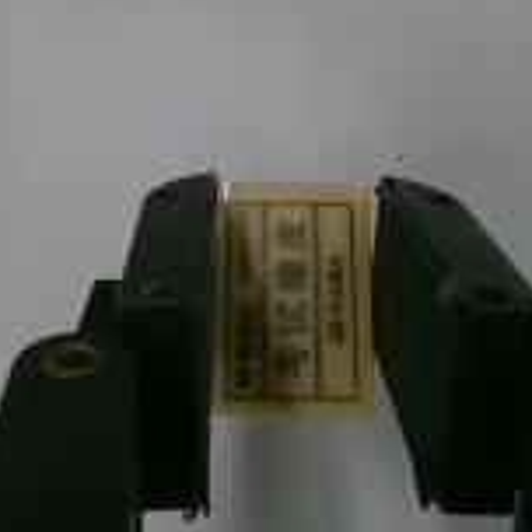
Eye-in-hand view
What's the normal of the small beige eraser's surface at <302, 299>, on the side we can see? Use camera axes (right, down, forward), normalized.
[-0.05, 0.05, -1.00]
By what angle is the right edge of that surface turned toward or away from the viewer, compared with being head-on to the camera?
0 degrees
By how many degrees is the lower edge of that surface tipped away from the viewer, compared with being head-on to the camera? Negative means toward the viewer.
5
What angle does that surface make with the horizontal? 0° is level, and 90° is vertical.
14 degrees
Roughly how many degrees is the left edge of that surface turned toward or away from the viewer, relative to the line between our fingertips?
7 degrees away
